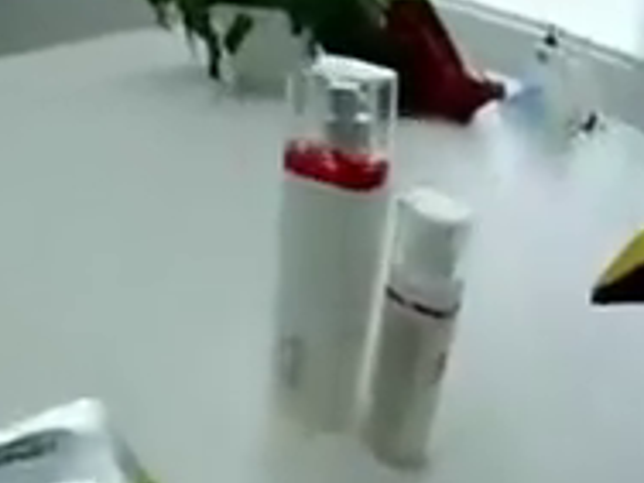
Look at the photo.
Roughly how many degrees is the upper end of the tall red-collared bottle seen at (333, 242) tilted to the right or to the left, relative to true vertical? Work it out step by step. Ends: upper (341, 59); lower (309, 427)
Axis, lower to upper (right, down, forward): (0.12, -0.94, -0.30)
Up: (0.13, -0.92, -0.38)
Result: Left by 1°.
